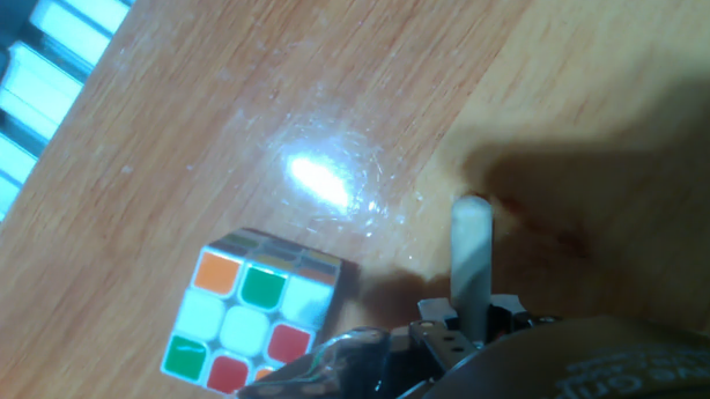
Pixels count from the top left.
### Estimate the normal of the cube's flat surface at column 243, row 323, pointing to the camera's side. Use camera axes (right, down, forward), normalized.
(-0.06, 0.06, -1.00)

